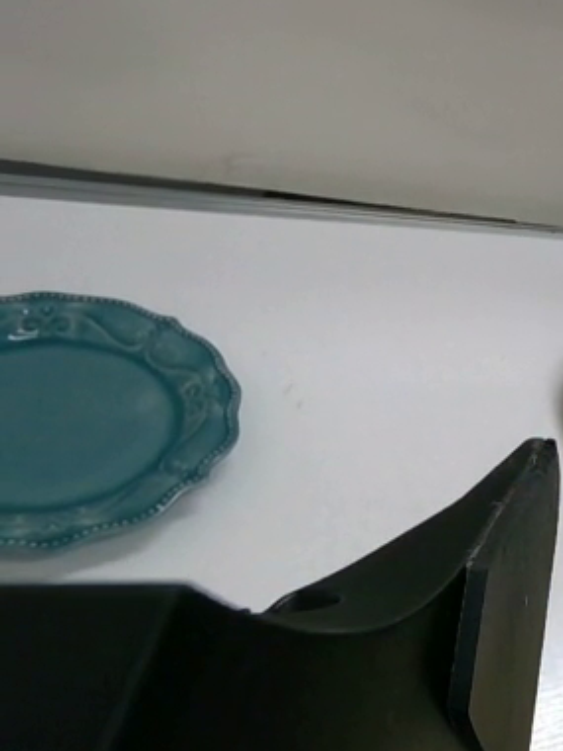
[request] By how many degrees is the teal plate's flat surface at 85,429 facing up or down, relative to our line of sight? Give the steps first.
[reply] Normal (right, down, forward): [0.09, -0.71, -0.70]
Result: up by 42 deg
